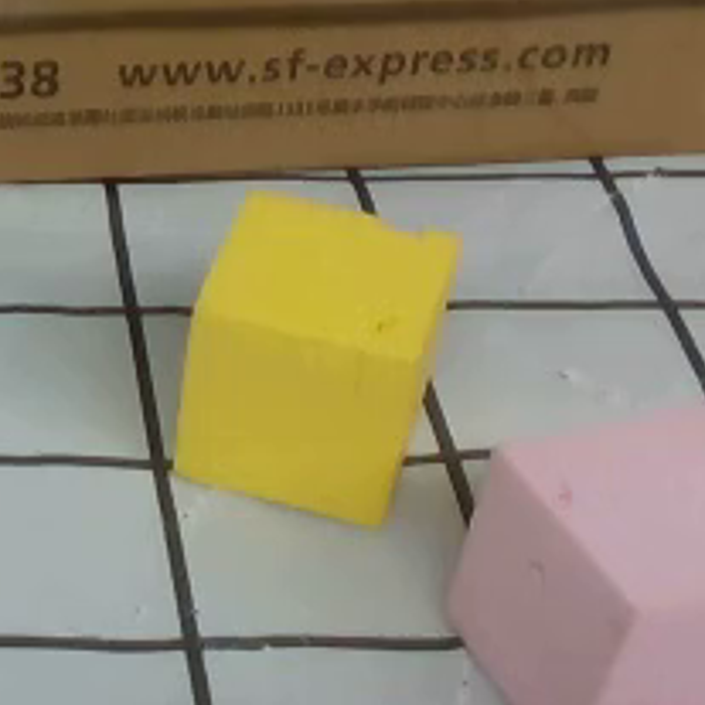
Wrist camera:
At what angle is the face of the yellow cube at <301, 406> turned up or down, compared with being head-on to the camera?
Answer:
Down by 40 deg
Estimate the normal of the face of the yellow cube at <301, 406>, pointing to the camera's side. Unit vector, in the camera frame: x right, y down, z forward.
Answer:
[-0.19, 0.60, -0.77]
